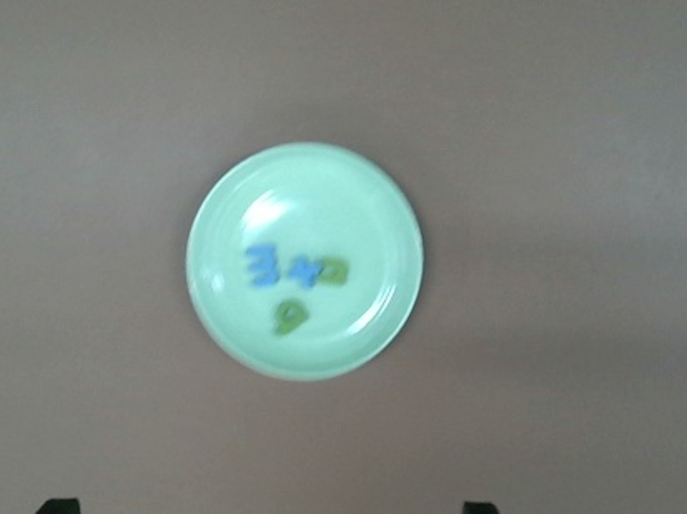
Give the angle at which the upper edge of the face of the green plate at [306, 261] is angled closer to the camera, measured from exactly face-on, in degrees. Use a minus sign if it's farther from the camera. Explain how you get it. Normal (right, down, forward): (0.02, 0.07, -1.00)
Result: 5
